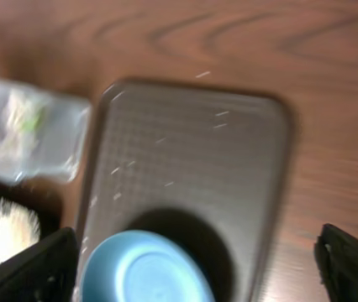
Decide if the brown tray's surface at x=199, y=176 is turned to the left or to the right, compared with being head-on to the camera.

left

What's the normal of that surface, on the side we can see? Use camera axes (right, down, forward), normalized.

(-0.44, -0.05, -0.90)

